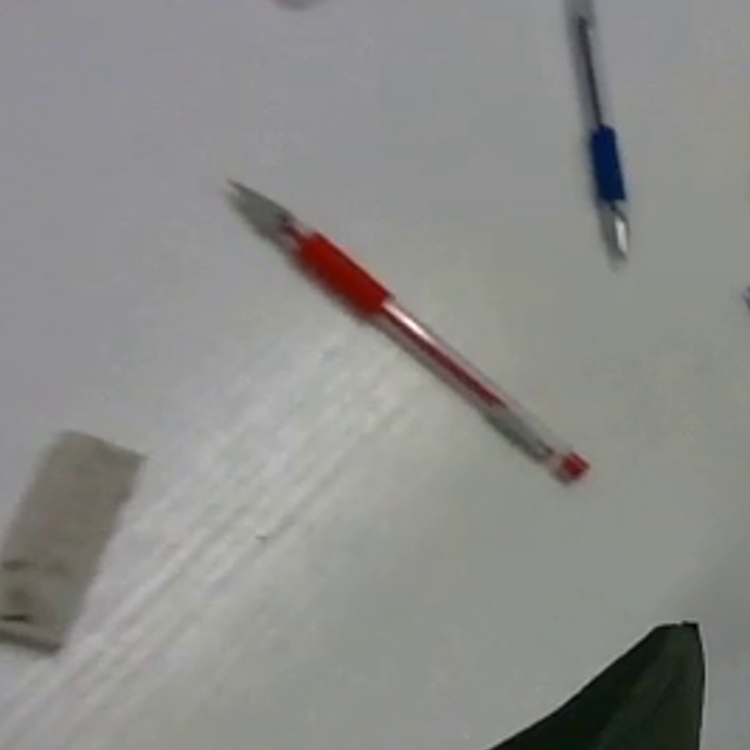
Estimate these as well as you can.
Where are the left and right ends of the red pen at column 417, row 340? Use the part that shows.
column 231, row 183 and column 580, row 478
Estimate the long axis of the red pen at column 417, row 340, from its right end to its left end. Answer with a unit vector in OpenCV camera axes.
x=-0.76, y=-0.65, z=-0.02
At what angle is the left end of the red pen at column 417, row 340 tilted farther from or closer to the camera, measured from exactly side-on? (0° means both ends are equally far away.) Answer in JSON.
{"direction": "closer", "degrees": 1}
